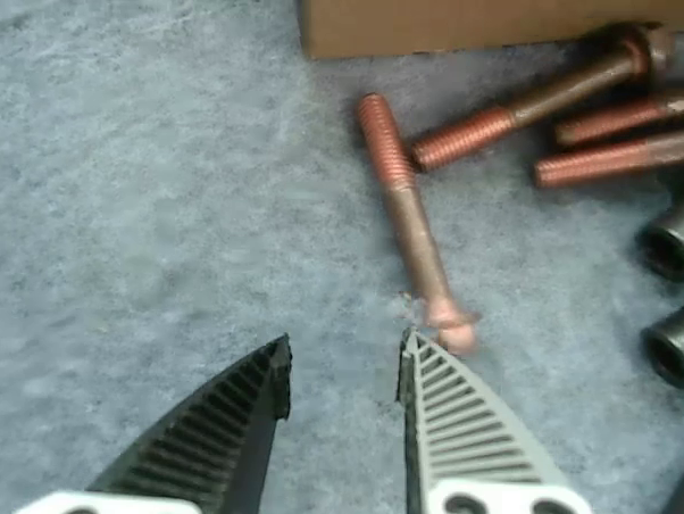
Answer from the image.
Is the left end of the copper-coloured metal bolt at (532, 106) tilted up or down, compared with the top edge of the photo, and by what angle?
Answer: 25 degrees down
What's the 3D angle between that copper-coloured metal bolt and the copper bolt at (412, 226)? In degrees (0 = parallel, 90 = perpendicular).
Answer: 82 degrees
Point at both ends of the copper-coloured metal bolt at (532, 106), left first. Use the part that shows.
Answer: (415, 161) and (673, 39)
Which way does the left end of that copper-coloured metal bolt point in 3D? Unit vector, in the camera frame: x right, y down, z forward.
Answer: [-0.90, 0.43, -0.02]
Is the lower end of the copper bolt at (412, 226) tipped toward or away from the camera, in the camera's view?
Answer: Toward the camera
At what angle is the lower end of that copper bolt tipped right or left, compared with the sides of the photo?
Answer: 19 degrees right
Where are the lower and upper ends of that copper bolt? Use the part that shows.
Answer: (457, 354) and (367, 95)
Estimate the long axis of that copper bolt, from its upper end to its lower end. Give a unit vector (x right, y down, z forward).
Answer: [0.28, 0.92, -0.26]
